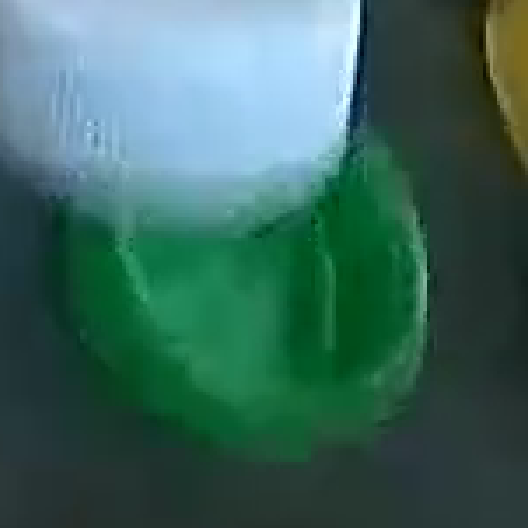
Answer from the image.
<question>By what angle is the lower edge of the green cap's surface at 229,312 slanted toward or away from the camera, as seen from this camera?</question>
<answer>toward by 23 degrees</answer>
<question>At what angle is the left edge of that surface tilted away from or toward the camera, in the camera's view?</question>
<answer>toward by 33 degrees</answer>
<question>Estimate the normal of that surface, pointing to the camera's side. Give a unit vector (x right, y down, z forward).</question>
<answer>(0.53, -0.36, -0.77)</answer>
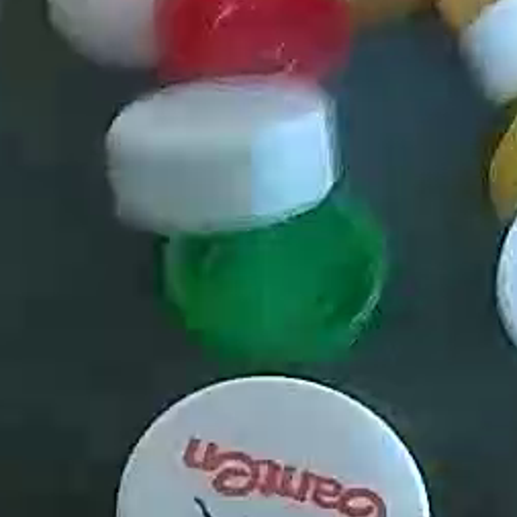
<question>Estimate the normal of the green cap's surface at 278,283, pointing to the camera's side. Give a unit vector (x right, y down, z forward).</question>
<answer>(0.16, -0.40, -0.90)</answer>
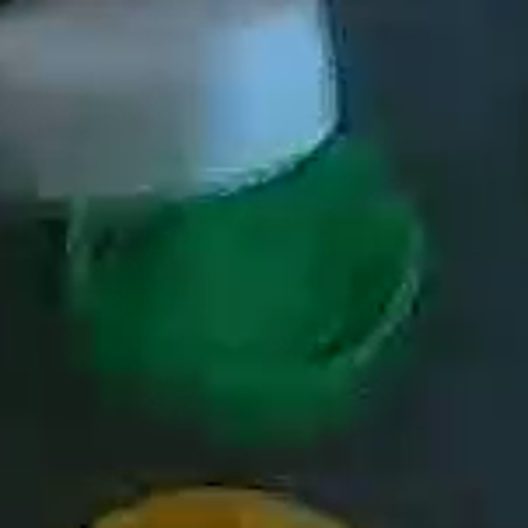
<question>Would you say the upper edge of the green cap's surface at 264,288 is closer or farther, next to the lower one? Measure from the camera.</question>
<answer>farther</answer>
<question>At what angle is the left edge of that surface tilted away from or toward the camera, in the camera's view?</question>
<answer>toward by 17 degrees</answer>
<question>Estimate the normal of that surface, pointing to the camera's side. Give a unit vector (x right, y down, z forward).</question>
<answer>(0.27, -0.36, -0.89)</answer>
